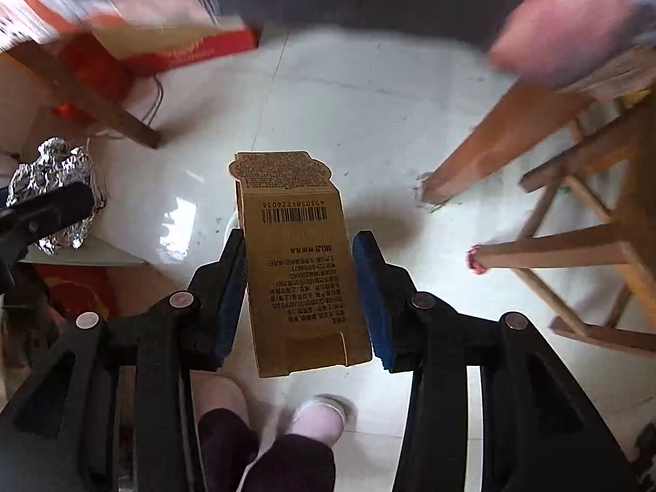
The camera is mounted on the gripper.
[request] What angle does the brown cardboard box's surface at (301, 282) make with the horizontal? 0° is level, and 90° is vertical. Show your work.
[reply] Normal (right, down, forward): (0.23, -0.27, -0.94)
Up: (-0.04, -0.02, -1.00)
Result: 21°
